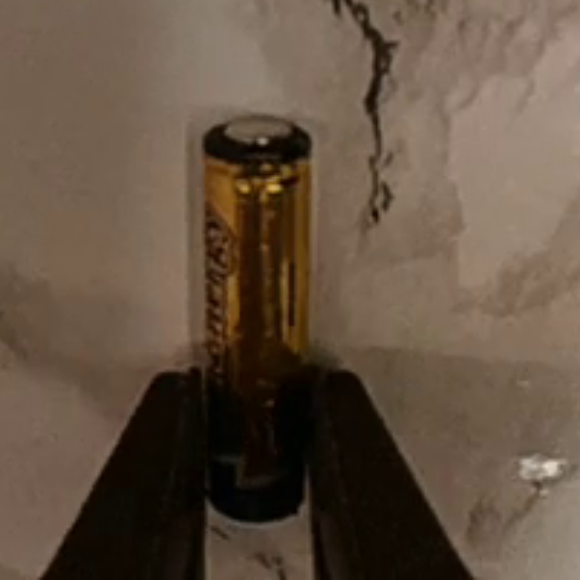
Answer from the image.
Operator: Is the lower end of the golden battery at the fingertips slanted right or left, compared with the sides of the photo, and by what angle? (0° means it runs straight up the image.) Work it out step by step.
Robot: Ends: lower <256, 520>; upper <257, 116>
Result: 0 degrees.
